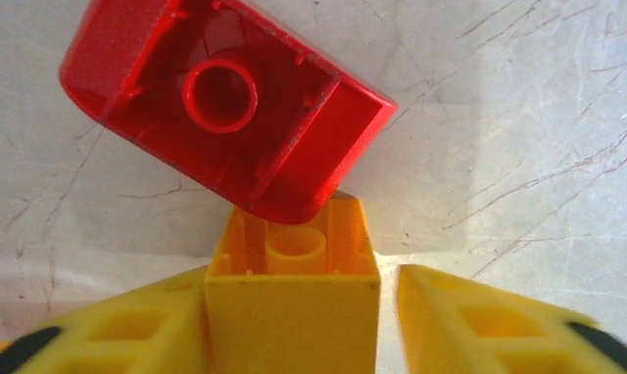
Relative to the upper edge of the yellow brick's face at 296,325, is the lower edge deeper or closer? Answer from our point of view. deeper
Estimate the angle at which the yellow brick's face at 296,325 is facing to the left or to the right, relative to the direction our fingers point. left by 4°
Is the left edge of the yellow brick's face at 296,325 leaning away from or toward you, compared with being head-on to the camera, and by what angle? away by 7°
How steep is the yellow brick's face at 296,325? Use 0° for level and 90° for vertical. 6°
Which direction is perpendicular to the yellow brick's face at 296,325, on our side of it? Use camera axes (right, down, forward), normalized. (-0.06, 0.35, -0.94)
